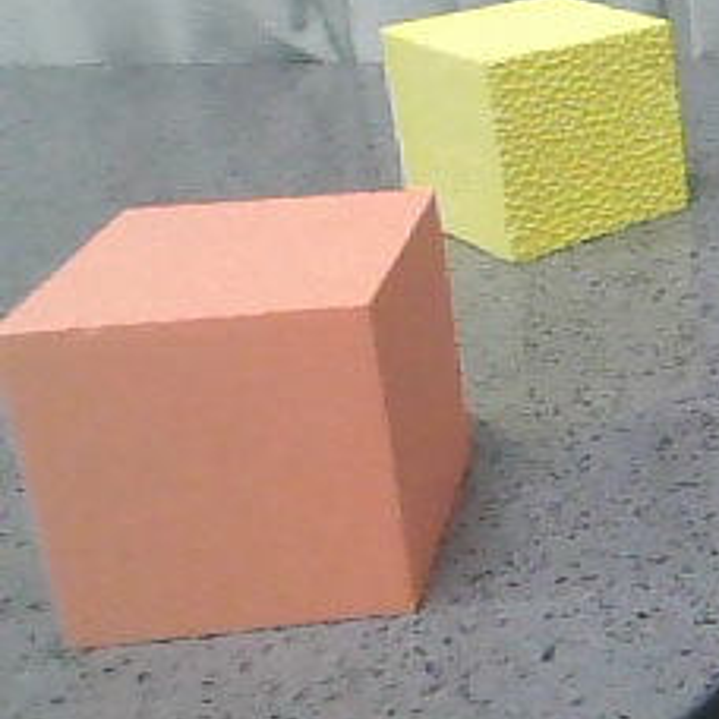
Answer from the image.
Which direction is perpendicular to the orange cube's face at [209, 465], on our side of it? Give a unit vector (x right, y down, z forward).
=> [-0.20, 0.44, -0.88]
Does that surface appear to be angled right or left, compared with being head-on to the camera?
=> Left
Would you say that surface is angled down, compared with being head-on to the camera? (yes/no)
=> Yes
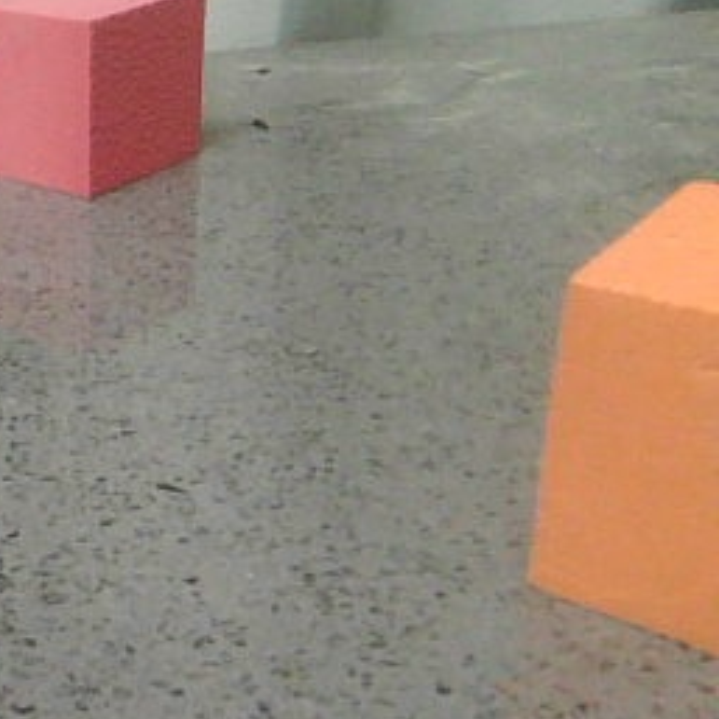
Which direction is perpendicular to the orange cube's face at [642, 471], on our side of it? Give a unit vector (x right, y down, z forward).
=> [-0.46, 0.37, -0.81]
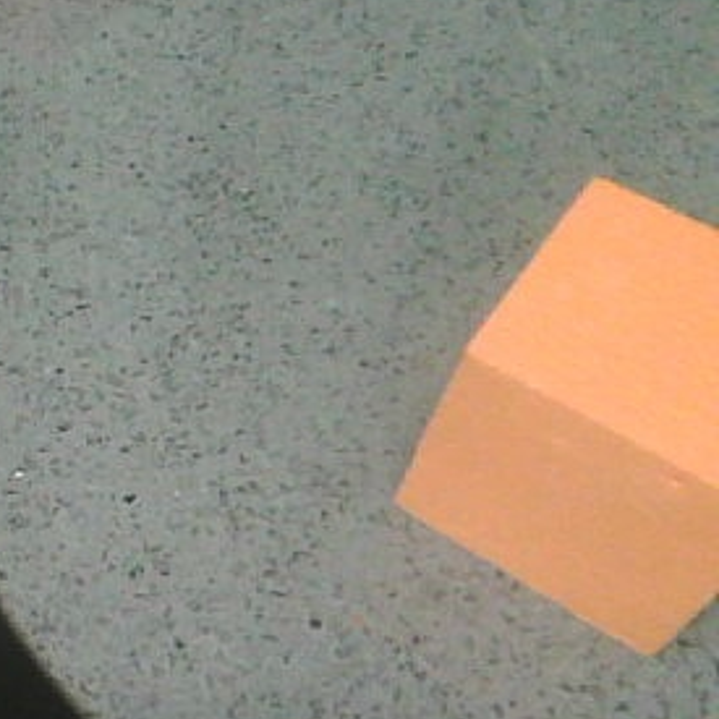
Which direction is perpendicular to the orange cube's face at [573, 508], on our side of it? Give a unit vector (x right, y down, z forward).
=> [-0.47, 0.66, -0.59]
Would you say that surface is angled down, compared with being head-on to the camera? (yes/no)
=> Yes
